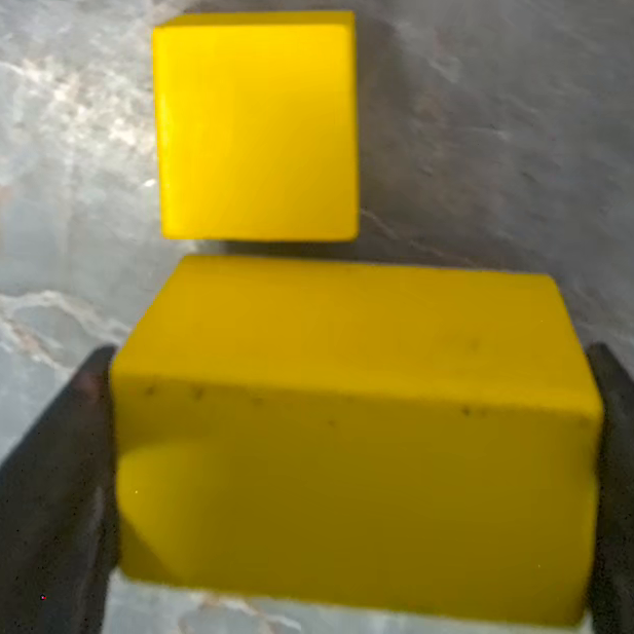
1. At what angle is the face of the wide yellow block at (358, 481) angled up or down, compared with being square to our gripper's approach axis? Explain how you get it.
Normal (right, down, forward): x=-0.11, y=0.49, z=-0.87
Fingers: x=0.03, y=-0.76, z=0.65
Result: up by 20°
